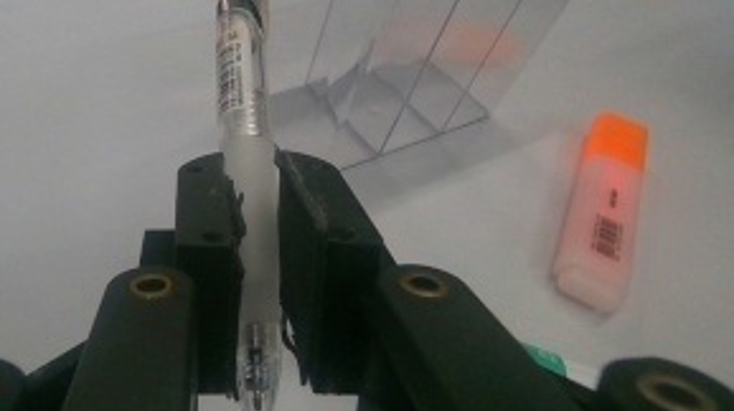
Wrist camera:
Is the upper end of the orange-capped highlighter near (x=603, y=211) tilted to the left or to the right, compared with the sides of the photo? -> Right.
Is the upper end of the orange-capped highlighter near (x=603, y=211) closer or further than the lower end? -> Further.
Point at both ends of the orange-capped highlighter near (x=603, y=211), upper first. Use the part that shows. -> (x=624, y=113) and (x=583, y=307)
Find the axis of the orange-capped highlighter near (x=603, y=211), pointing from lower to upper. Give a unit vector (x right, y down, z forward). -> (0.36, -0.63, 0.69)
